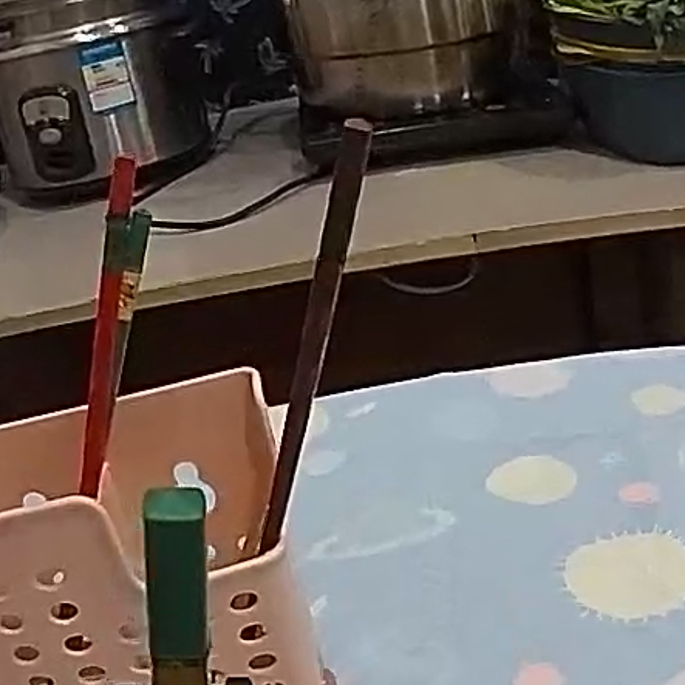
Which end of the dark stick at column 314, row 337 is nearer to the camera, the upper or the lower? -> Upper
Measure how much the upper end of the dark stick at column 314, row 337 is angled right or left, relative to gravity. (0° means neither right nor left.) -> Right by 21°
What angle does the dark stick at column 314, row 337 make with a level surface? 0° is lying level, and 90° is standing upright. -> 67°
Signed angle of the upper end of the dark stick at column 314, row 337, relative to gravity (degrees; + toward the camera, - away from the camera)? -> 8
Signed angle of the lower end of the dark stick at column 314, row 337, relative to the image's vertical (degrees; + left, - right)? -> 12
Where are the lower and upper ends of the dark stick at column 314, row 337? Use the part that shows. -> column 265, row 554 and column 360, row 119
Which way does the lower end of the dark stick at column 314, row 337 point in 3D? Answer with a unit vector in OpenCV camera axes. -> (-0.20, 0.85, 0.49)
